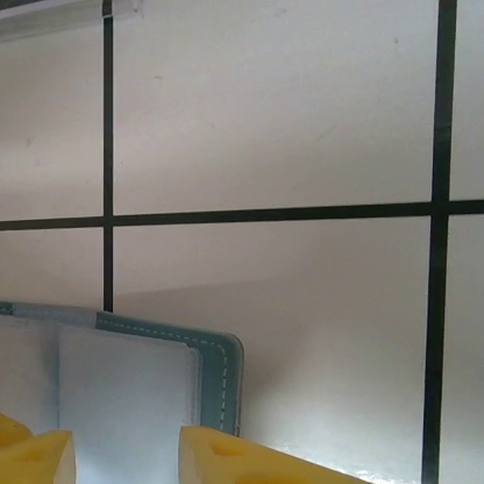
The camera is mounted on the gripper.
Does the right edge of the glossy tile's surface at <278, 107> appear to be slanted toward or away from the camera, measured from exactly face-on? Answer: Toward
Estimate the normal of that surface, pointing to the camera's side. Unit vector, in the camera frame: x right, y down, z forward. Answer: (-0.20, -0.04, -0.98)
